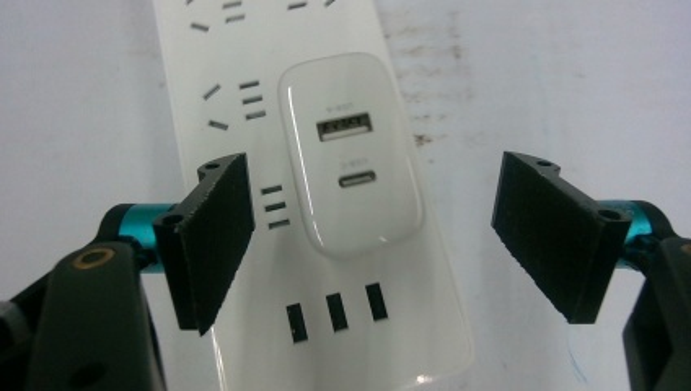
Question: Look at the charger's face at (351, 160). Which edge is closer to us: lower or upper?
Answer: Lower

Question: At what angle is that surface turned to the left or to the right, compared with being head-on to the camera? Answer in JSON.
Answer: {"direction": "right", "degrees": 2}

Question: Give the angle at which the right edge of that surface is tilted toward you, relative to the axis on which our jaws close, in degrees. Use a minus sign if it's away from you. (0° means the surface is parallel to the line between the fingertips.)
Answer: 0

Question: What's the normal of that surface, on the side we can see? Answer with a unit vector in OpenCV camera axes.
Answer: [0.01, -0.19, -0.98]

